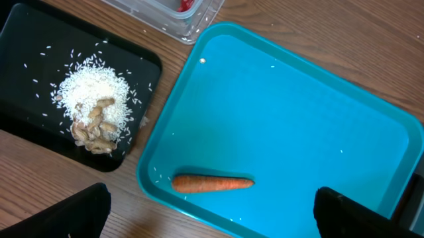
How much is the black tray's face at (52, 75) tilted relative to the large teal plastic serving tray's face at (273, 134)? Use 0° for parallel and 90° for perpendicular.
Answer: 1°.
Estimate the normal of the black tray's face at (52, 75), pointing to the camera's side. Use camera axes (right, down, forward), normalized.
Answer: [0.04, 0.02, -1.00]
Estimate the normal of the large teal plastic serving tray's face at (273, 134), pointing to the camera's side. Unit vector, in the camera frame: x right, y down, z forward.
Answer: [0.05, 0.03, -1.00]
